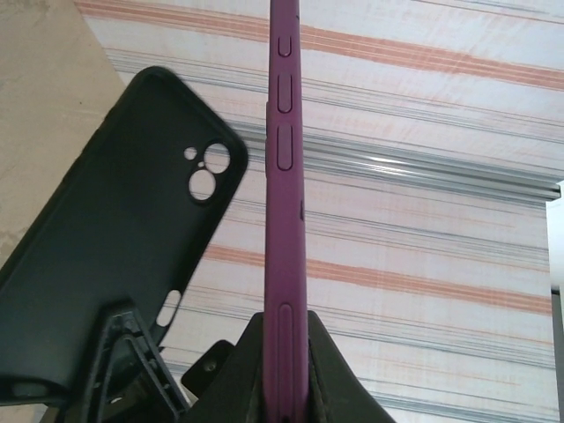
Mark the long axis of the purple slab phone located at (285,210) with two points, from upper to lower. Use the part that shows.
(285,0) and (285,422)
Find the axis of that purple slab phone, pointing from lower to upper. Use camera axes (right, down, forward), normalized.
(0.00, -0.96, 0.27)
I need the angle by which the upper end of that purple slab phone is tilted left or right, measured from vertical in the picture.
0°
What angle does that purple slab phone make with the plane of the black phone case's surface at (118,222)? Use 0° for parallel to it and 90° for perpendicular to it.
19°
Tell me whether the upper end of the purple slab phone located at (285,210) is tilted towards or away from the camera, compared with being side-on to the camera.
away
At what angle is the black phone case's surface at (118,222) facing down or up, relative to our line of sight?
13° down
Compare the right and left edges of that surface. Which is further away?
right
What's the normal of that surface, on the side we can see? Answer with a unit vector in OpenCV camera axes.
(0.77, 0.17, -0.62)
